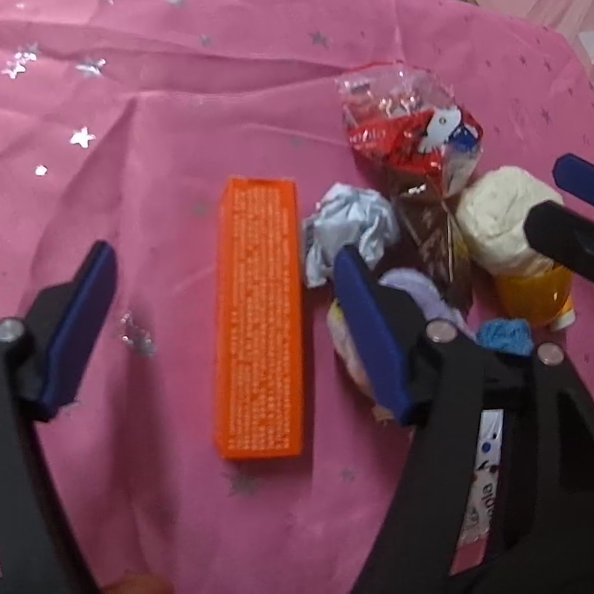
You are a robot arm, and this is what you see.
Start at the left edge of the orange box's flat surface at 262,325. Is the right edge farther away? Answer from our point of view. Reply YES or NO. YES
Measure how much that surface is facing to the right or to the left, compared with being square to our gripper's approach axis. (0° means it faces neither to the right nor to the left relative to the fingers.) Right by 5°
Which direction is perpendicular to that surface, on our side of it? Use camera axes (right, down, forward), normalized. (0.24, -0.18, -0.95)
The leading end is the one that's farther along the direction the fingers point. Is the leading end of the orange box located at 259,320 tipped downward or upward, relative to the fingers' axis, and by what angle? Up by 44°
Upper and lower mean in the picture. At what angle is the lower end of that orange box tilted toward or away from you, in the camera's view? Toward by 8°
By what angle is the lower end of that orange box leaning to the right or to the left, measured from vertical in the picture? Right by 1°
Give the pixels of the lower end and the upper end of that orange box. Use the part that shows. 260,461 and 255,176
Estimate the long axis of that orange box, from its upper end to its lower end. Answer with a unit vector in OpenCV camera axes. (0.06, 0.98, -0.17)
